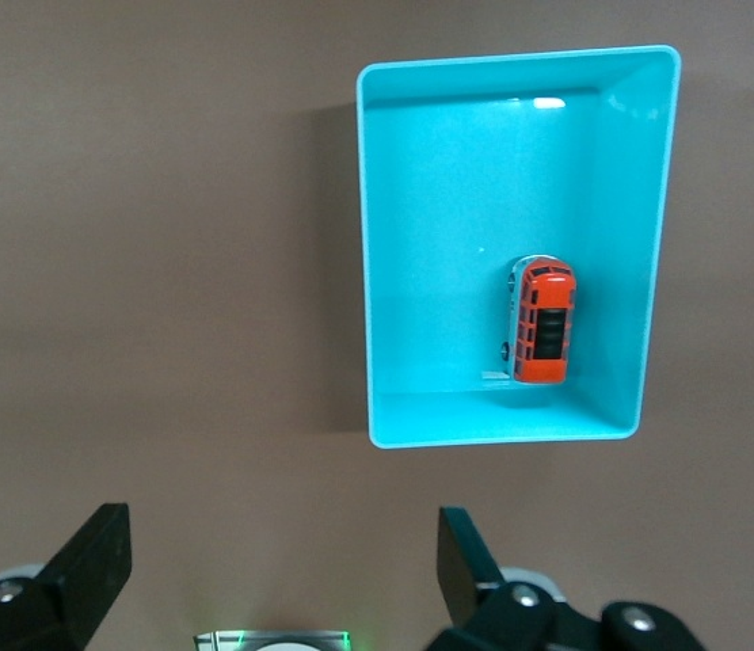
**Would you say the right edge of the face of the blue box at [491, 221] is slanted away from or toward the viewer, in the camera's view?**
Away

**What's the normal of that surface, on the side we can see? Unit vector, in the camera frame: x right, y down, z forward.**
x=0.07, y=0.27, z=-0.96

